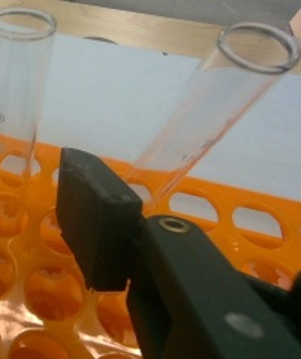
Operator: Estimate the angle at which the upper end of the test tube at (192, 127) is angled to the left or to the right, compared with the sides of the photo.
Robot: 39 degrees right.
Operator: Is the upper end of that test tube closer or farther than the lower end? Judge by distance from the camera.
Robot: Closer.
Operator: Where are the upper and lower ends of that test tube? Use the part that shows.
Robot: (275, 27) and (130, 203)
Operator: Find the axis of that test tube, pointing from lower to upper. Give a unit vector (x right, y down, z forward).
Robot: [0.36, -0.50, -0.79]
